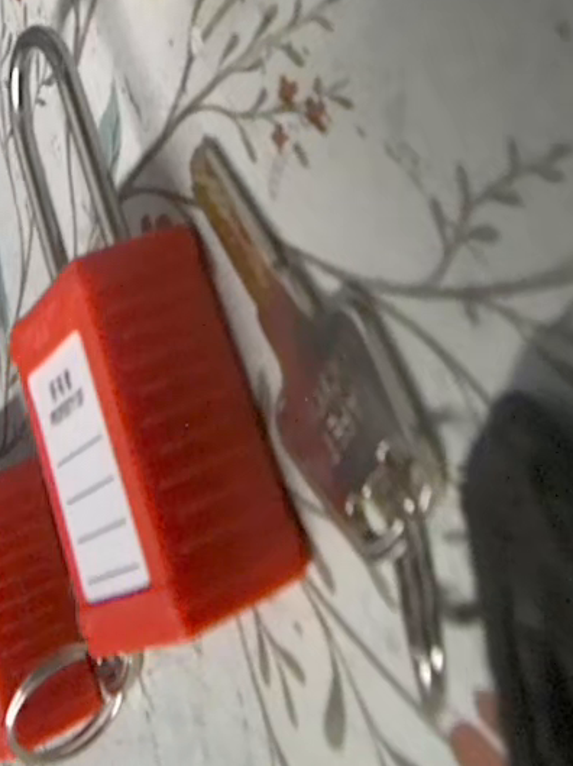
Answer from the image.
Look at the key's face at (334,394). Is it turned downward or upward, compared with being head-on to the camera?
Down
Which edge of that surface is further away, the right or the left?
Left
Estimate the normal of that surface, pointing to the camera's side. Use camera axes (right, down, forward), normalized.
x=-0.81, y=0.31, z=-0.49
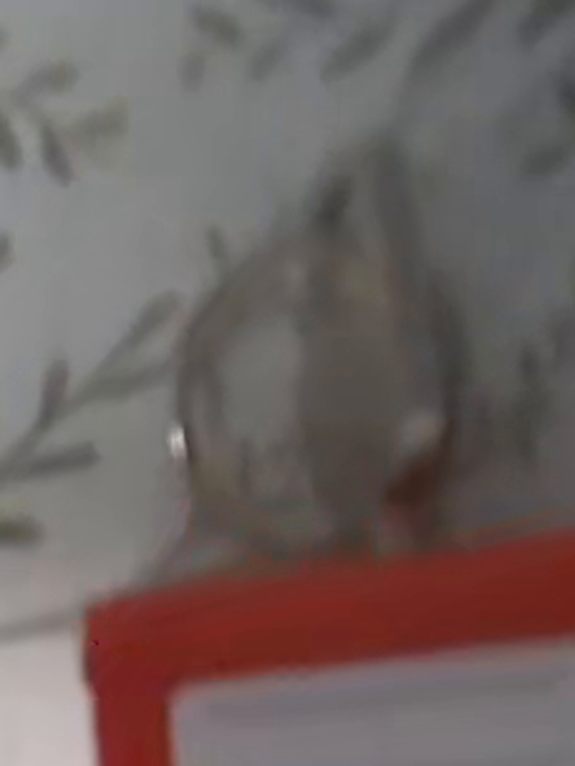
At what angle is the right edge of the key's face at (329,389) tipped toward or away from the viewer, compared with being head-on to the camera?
5° toward
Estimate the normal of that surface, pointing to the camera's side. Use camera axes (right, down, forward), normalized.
x=-0.10, y=-0.12, z=-0.99
